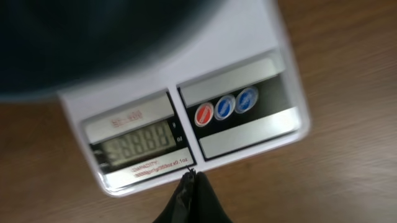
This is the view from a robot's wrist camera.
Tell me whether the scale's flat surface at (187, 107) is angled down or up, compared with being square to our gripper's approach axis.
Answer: Up
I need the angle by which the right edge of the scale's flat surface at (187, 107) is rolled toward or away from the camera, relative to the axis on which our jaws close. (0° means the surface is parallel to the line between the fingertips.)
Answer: 4 deg toward
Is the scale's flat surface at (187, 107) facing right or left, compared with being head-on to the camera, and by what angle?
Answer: 7 deg left
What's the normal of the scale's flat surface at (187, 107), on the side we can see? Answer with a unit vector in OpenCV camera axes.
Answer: [-0.07, 0.15, -0.99]
